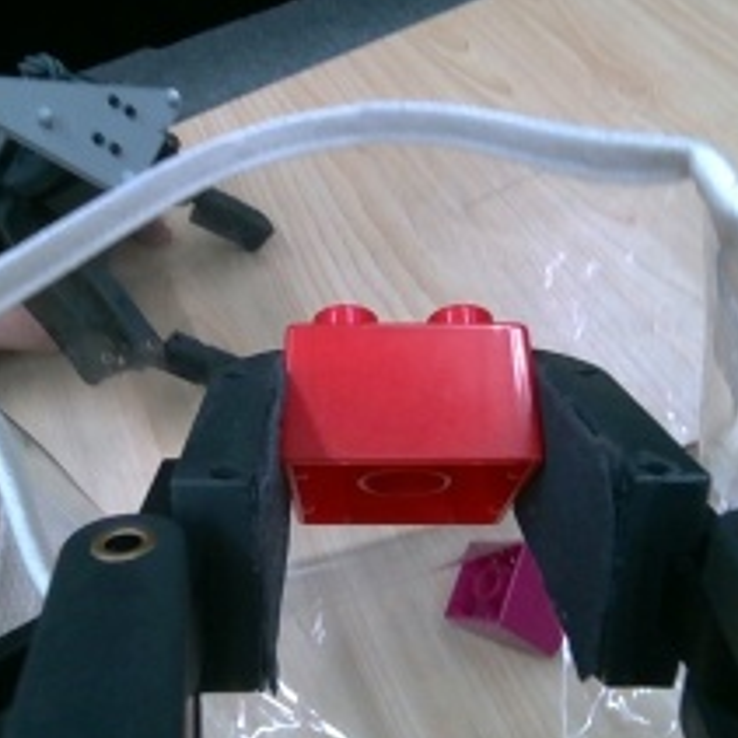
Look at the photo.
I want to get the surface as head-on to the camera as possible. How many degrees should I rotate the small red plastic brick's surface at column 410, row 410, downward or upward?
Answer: Turn it 24 degrees downward
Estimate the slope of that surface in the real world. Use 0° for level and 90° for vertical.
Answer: 7 degrees
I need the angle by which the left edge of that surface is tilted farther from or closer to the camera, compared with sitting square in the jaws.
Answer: 3 degrees farther from the camera
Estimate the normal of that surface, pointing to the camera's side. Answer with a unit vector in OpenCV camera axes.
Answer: x=-0.01, y=-0.45, z=-0.89
